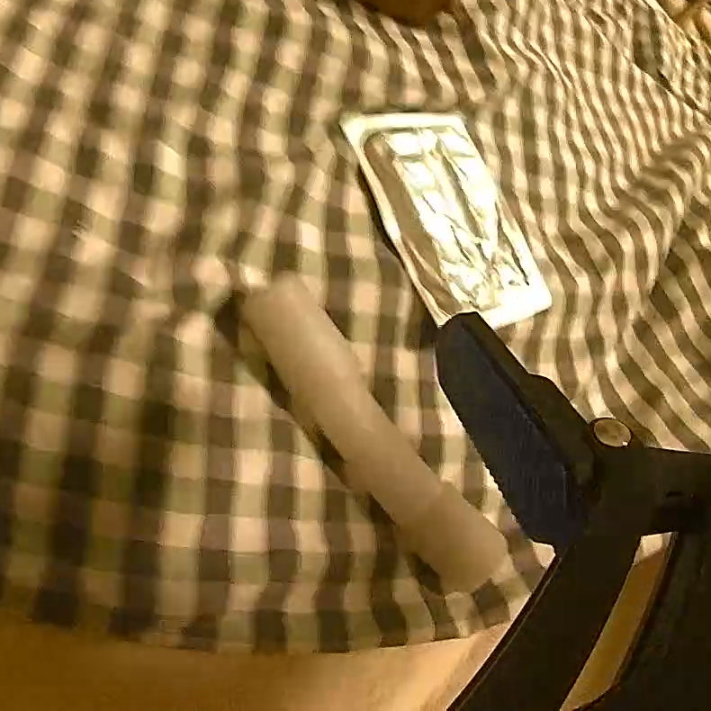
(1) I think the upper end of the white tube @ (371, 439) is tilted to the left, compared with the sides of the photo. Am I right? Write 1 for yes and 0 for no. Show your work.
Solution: Ends: upper (260, 288); lower (482, 584)
Result: 1
